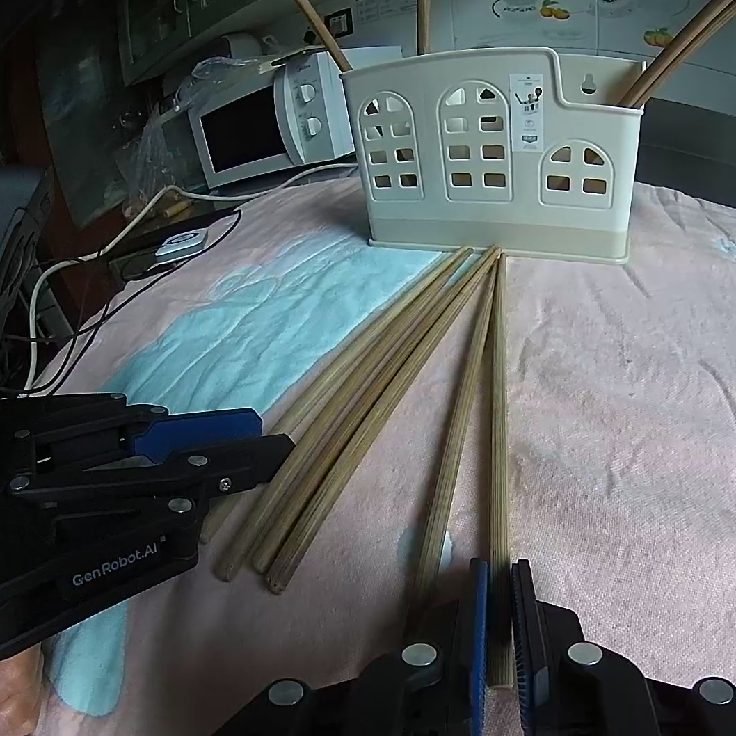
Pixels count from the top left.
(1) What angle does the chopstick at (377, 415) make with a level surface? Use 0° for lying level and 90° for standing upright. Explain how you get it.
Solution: Ends: upper (499, 250); lower (272, 590)
Axis, lower to upper (right, down, forward): [0.49, -0.63, 0.60]
Up: [-0.25, -0.77, -0.59]
Result: 0°
